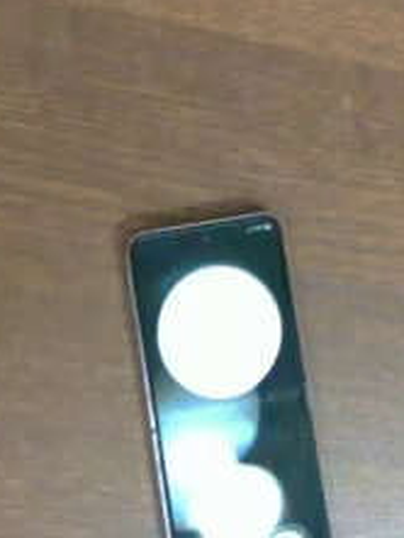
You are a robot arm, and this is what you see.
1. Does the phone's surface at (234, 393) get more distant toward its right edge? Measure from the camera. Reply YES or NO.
YES
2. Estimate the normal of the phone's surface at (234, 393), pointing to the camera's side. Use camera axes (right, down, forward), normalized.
x=0.26, y=0.07, z=-0.96
